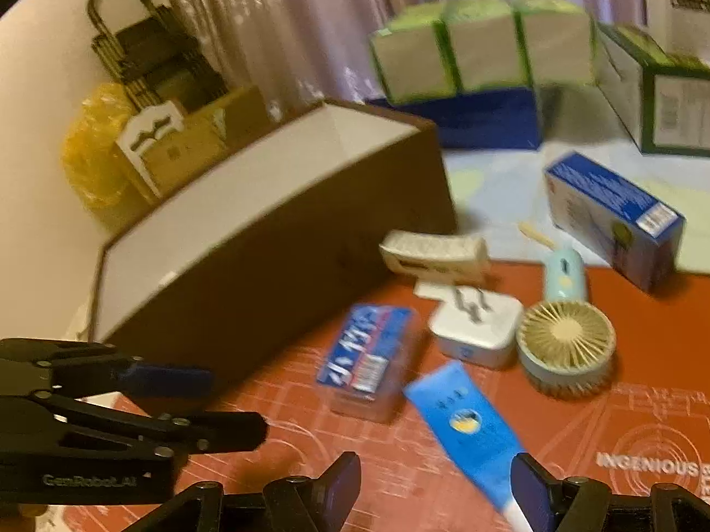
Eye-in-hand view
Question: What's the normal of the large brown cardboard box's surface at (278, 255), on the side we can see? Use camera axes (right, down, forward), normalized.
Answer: [0.44, 0.43, -0.79]

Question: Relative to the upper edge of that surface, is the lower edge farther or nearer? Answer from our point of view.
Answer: farther

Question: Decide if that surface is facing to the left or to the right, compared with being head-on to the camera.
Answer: to the right

